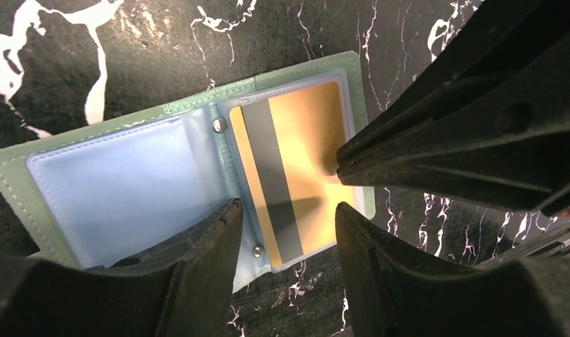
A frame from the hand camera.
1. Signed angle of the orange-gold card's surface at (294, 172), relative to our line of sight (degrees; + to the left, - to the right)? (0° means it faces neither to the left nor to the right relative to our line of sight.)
-28
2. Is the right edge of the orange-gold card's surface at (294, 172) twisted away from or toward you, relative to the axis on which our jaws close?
away from me
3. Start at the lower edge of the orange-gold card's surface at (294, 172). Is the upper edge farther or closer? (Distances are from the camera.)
closer
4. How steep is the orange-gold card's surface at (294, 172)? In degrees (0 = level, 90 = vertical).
3 degrees
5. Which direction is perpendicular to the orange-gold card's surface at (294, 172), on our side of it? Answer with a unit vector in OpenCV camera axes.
[0.43, 0.24, -0.87]
